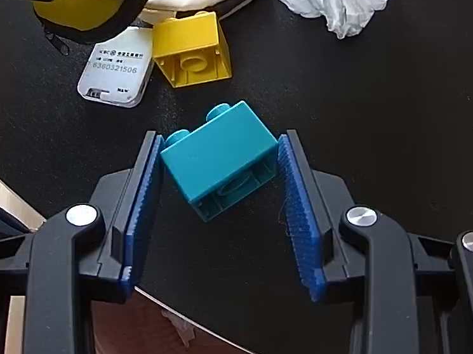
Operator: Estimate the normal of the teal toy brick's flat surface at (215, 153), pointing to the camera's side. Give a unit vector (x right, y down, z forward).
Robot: [-0.07, -0.19, -0.98]
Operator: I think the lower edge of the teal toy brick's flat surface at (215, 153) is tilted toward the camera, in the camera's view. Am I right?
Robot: Yes
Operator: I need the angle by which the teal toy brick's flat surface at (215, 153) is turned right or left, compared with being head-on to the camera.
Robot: Left by 7 degrees
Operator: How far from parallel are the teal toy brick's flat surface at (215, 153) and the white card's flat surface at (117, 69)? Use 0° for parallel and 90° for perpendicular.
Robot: 7 degrees
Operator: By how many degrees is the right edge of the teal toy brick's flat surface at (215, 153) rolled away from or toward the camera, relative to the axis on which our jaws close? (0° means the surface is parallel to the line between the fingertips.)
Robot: Toward by 7 degrees
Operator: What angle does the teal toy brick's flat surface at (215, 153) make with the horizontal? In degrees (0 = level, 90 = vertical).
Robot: 7 degrees
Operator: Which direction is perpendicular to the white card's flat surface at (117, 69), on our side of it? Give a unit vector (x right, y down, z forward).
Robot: [-0.18, -0.24, -0.95]
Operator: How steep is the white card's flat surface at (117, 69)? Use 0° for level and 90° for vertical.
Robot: 0 degrees
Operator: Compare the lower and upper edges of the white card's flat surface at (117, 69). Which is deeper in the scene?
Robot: Upper
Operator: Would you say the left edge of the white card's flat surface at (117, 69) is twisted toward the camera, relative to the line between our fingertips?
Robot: No
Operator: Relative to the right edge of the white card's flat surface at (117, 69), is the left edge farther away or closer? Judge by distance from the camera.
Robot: Farther away
